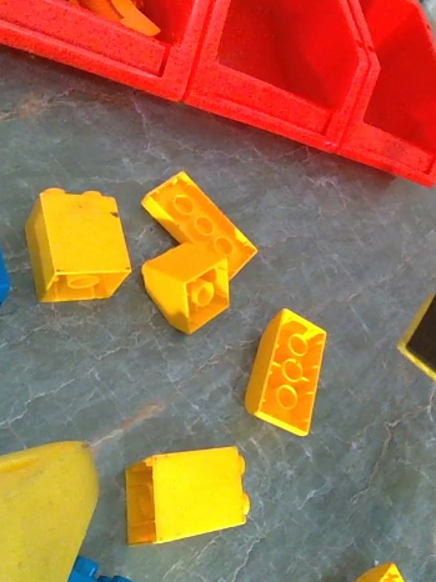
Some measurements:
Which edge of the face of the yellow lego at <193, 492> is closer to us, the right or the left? the left edge
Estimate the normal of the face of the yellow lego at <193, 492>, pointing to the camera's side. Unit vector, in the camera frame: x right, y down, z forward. x=0.46, y=-0.37, z=-0.81
